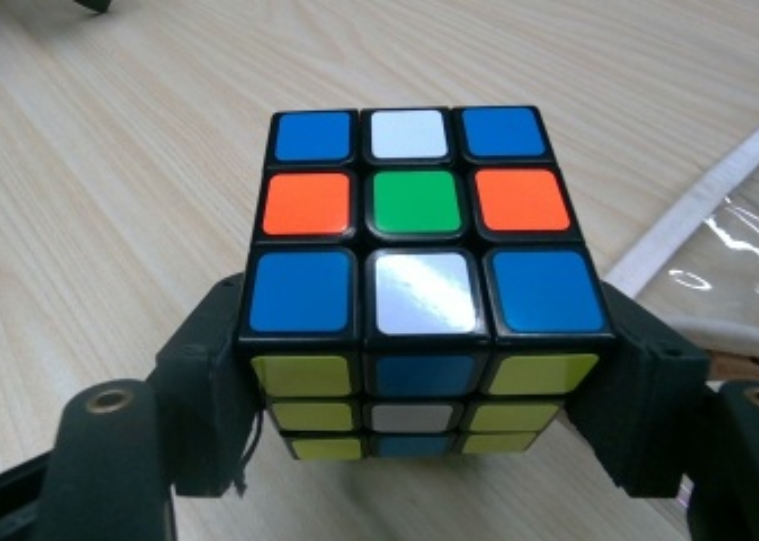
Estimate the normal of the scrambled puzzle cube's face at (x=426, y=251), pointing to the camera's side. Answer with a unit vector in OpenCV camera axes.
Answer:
[-0.04, -0.51, -0.86]
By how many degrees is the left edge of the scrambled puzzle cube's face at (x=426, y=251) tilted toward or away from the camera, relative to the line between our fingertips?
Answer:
4° away from the camera
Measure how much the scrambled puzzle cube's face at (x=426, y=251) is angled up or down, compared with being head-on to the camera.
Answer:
33° up
